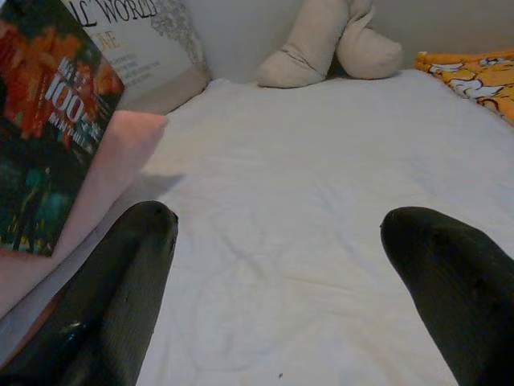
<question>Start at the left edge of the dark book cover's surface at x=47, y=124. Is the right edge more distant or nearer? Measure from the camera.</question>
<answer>More distant.</answer>
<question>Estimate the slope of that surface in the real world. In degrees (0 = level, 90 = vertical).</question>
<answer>88°.</answer>
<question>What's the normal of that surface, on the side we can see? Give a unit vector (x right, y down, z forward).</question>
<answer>x=0.97, y=0.04, z=-0.22</answer>
